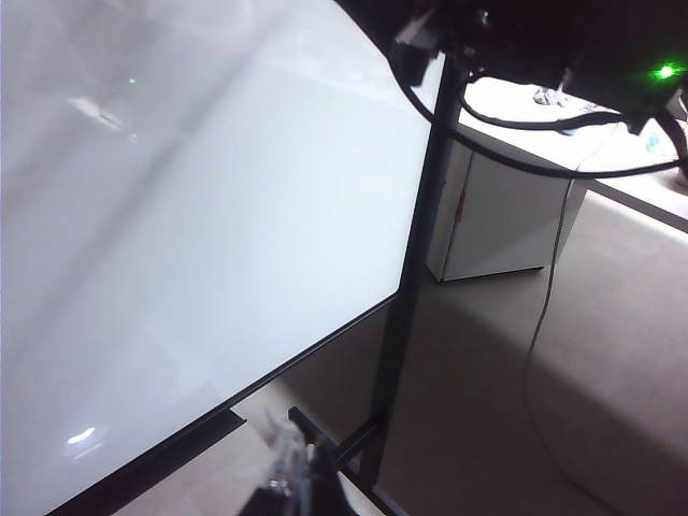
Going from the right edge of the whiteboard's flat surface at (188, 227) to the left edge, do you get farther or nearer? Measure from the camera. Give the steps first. Normal (right, down, forward): x=0.70, y=0.44, z=-0.56
Result: nearer
